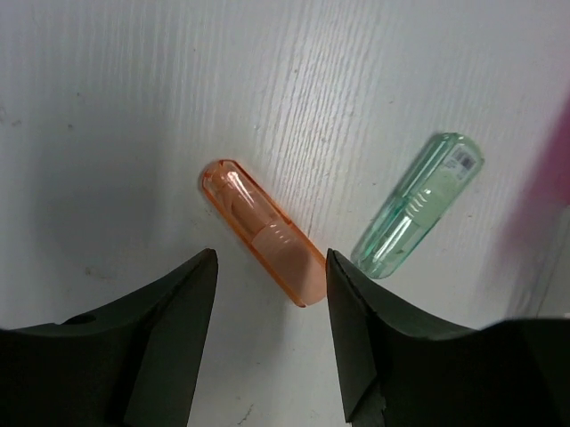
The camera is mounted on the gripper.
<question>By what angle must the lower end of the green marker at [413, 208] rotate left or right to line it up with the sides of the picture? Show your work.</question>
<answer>Ends: lower [364, 272]; upper [467, 137]
Result: Turn it right by 37°</answer>
